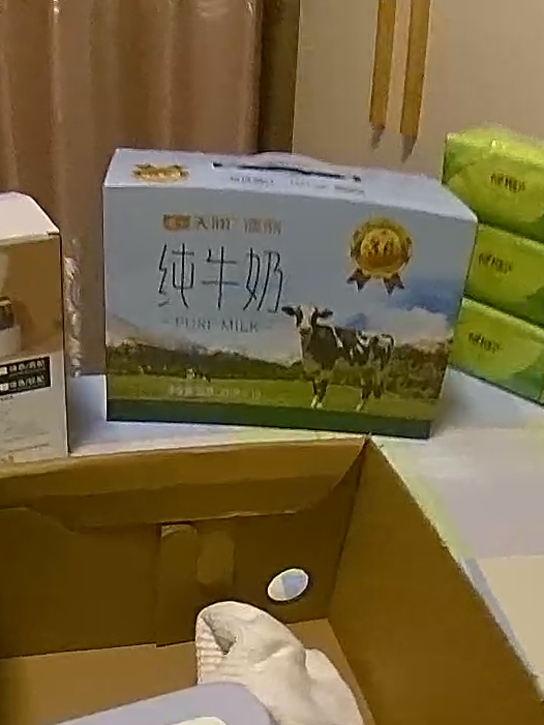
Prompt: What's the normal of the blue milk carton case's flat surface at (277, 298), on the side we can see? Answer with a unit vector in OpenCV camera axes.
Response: x=0.10, y=0.43, z=-0.90

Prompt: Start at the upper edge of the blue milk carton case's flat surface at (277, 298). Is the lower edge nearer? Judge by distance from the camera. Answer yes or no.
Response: no

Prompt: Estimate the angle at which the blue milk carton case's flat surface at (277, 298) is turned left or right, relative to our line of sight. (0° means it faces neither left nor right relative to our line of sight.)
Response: 6° right

